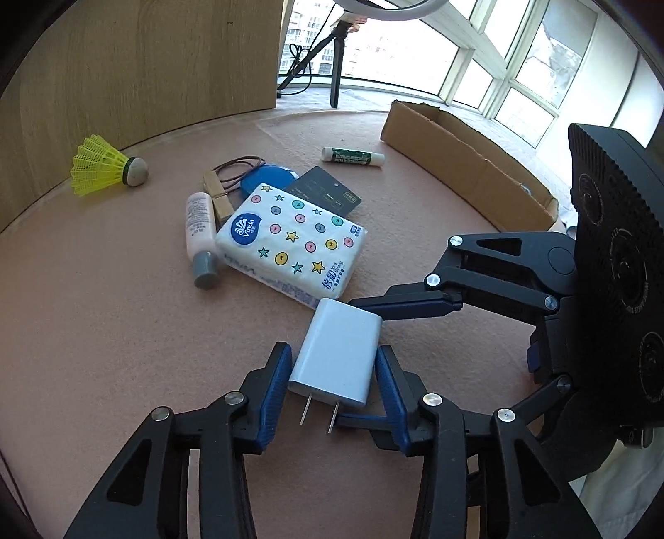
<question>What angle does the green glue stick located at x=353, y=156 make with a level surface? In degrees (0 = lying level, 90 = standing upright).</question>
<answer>0°</answer>
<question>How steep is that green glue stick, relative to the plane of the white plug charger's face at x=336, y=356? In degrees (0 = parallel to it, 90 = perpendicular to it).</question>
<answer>3°</answer>
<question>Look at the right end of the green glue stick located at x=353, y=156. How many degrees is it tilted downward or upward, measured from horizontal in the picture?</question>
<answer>6° down</answer>
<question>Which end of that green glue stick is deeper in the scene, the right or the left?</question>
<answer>right</answer>
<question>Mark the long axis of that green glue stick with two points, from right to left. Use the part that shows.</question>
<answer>x=384, y=160 and x=321, y=154</answer>
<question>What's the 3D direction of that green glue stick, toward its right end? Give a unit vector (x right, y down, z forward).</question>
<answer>(0.95, -0.06, 0.31)</answer>
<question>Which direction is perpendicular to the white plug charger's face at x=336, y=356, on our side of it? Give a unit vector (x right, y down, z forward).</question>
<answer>(0.17, -0.59, -0.79)</answer>
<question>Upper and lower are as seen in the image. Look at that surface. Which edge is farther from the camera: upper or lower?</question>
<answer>upper</answer>
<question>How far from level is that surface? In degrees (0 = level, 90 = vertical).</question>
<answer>3°</answer>
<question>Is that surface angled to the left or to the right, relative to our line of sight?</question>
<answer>right</answer>
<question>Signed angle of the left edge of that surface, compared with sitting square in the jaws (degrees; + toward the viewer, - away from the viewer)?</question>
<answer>9</answer>
